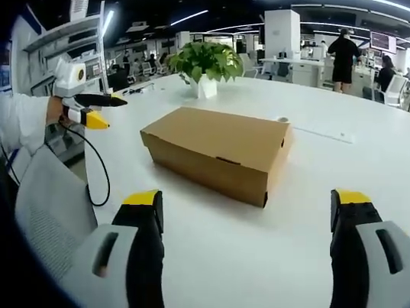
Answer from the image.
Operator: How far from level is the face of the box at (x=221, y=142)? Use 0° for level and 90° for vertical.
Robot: 1°
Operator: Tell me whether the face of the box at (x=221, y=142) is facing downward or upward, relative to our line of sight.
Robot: Upward
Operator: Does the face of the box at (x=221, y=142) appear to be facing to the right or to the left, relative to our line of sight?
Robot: To the left
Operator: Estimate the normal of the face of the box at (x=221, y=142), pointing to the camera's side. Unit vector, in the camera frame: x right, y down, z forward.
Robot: (-0.16, -0.79, -0.59)
